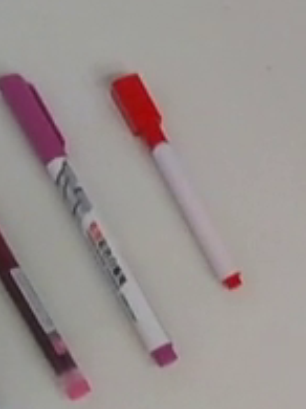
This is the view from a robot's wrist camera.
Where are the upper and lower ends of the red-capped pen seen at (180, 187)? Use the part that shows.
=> (121, 78) and (234, 288)
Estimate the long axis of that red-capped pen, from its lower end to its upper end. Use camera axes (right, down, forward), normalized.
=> (-0.44, -0.86, 0.27)
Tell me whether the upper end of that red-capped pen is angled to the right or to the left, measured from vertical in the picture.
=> To the left.
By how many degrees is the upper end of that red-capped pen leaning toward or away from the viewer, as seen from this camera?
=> 16 degrees away from the viewer.
